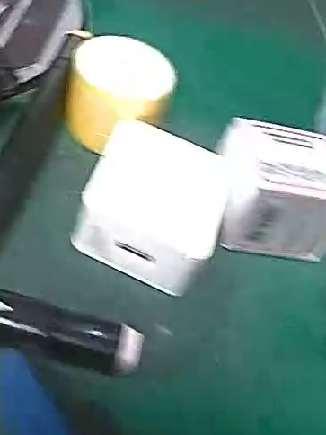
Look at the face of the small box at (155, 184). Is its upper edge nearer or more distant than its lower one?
more distant
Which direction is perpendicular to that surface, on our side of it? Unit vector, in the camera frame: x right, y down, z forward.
(0.29, -0.58, -0.76)
